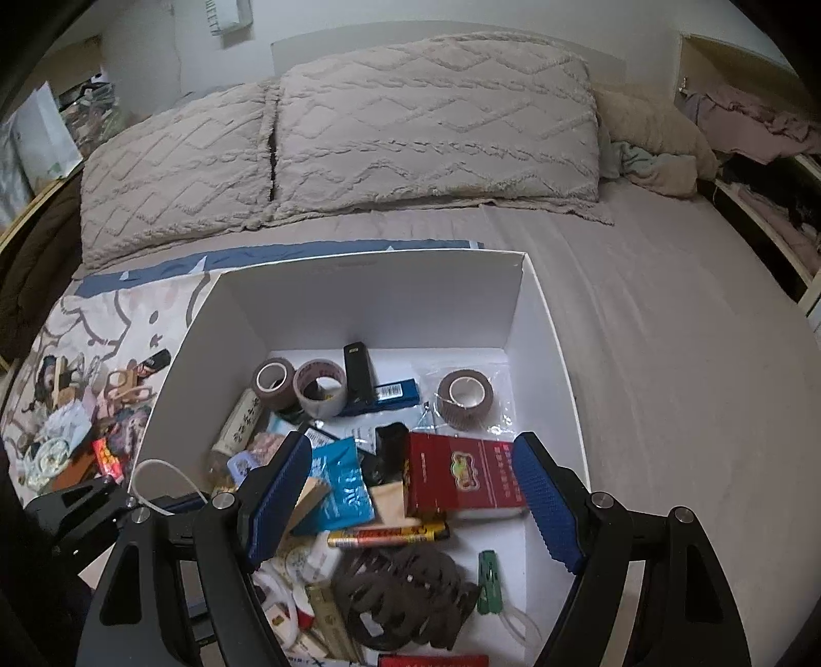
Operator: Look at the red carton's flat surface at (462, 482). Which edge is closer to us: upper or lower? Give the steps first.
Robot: Normal (right, down, forward): (0.34, -0.71, -0.62)
Result: lower
